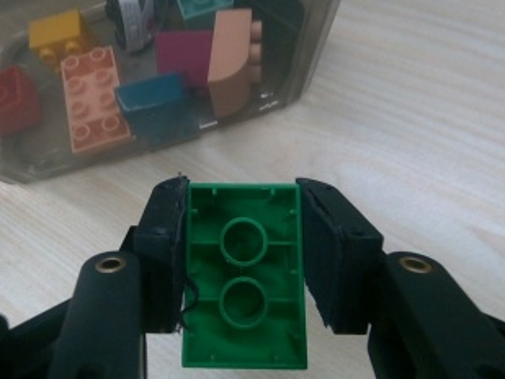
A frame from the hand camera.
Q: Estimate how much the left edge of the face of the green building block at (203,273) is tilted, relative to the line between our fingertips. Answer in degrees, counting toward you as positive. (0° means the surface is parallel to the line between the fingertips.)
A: 0
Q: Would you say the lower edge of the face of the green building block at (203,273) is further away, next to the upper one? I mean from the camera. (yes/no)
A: No
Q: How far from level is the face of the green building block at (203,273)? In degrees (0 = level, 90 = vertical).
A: 8 degrees
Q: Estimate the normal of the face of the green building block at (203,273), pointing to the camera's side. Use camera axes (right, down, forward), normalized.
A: (0.11, -0.37, -0.92)
